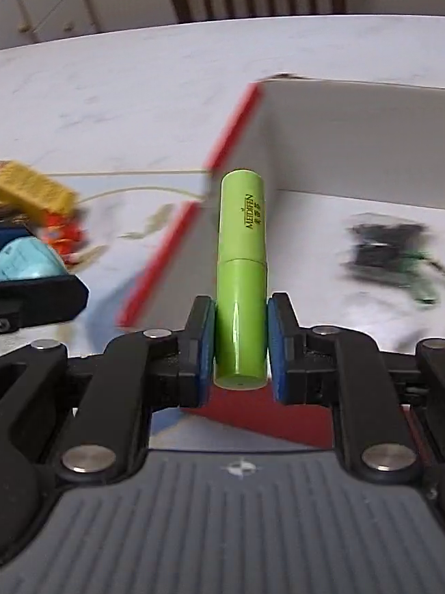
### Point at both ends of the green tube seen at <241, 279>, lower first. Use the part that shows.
<239, 389> and <244, 169>

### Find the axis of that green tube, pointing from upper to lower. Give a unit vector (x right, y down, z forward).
[-0.04, 0.80, -0.60]

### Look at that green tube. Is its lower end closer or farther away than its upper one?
Closer.

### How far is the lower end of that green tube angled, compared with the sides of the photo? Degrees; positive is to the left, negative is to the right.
1

